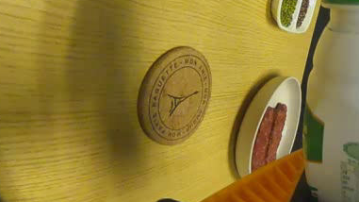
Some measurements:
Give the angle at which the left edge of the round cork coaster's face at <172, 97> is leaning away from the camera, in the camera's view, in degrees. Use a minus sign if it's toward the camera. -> -54
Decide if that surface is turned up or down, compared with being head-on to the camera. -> Down.
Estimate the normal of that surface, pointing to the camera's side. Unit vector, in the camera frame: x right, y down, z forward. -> (0.80, 0.23, -0.55)
